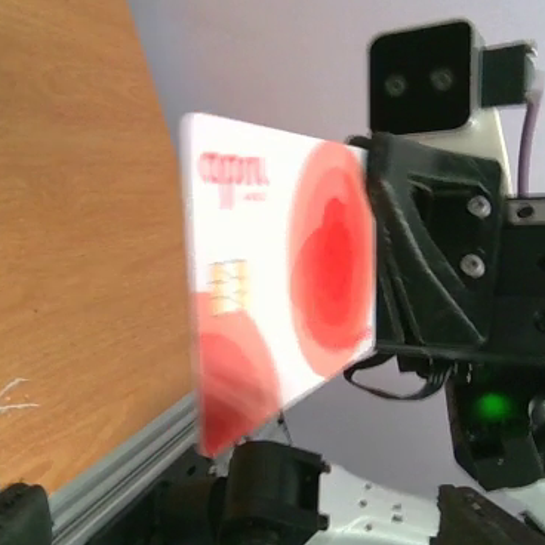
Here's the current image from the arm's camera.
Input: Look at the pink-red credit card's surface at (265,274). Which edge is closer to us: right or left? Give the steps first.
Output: Normal (right, down, forward): x=0.88, y=0.01, z=-0.47
Result: the left edge
